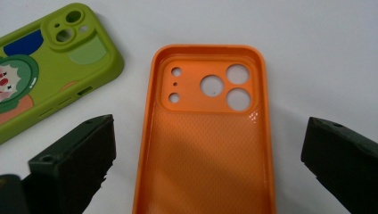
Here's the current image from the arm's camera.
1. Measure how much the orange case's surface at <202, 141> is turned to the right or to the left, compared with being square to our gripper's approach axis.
Left by 7°
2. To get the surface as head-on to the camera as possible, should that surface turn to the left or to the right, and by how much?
Turn it right by 1°
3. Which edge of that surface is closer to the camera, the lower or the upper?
Lower
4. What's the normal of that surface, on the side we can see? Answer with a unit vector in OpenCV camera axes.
(-0.09, -0.33, -0.94)
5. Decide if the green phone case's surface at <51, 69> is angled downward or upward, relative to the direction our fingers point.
Up
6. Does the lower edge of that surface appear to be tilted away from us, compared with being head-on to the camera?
Nope
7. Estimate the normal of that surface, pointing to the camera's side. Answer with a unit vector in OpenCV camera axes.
(-0.06, -0.33, -0.94)
